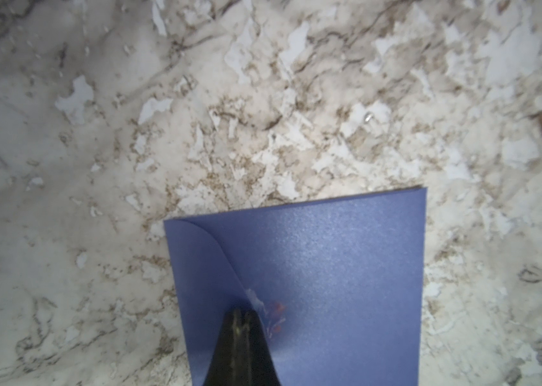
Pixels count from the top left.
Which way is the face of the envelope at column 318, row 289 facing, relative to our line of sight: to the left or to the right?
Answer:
To the right
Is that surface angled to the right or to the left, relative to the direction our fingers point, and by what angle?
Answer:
To the right by 3°
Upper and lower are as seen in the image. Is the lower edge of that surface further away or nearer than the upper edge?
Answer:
Further away
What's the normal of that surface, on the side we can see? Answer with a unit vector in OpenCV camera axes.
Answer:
[0.21, 0.17, -0.96]
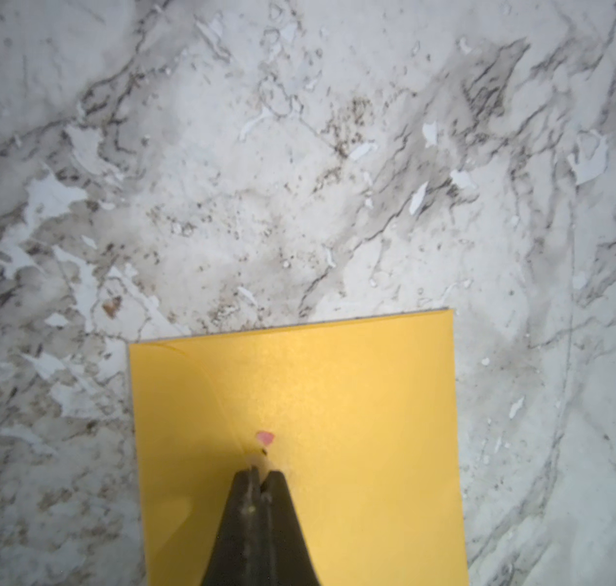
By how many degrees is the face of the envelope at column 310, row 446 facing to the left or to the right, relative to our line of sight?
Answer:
To the right by 27°
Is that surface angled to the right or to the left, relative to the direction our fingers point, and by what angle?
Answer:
To the right by 18°
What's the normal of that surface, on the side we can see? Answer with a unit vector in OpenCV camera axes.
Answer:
[0.43, 0.00, -0.90]
